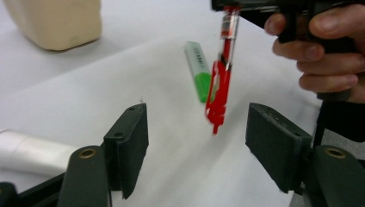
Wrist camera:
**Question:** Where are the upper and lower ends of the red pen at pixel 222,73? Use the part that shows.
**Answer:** 233,6 and 212,133

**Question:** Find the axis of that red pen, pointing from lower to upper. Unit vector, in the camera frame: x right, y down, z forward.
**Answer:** x=0.13, y=-0.98, z=-0.18

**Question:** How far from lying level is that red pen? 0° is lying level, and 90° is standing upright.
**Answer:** 52 degrees

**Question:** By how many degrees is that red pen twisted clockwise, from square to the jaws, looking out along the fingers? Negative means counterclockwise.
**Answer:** 7

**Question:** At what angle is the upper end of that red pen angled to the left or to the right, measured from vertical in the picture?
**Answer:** 9 degrees right

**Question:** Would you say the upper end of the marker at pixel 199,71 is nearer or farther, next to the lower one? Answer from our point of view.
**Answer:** farther

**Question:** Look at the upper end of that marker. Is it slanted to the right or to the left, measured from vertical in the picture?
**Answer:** left

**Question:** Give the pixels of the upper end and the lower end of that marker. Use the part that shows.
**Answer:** 191,40 and 207,101

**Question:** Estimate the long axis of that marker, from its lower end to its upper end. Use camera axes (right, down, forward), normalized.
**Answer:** x=-0.12, y=-0.77, z=0.63

